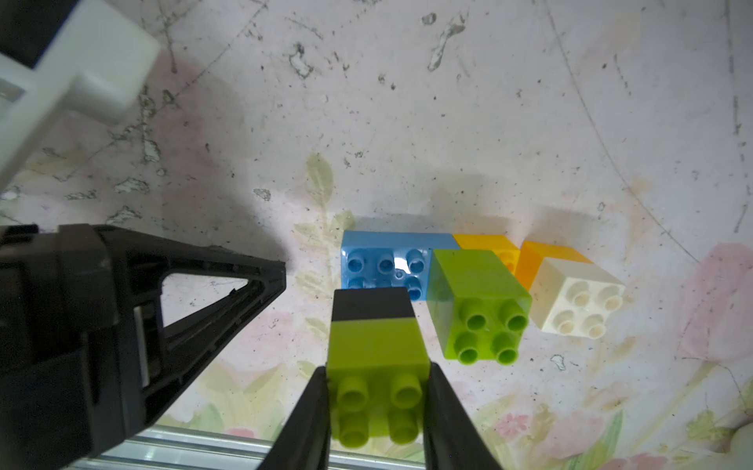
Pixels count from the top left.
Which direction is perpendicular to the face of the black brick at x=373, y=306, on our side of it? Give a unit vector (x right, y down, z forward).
(-0.01, -0.90, -0.43)

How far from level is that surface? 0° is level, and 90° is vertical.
88°

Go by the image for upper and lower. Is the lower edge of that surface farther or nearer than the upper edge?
nearer

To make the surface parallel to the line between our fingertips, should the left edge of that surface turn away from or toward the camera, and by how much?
turn it toward the camera by 1°

